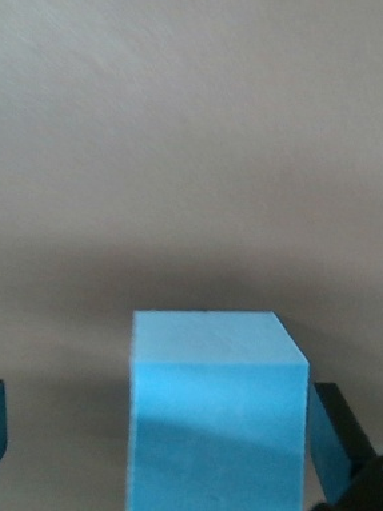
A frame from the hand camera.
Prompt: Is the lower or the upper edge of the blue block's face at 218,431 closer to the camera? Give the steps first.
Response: Normal (right, down, forward): (0.11, 0.15, -0.98)
Result: upper

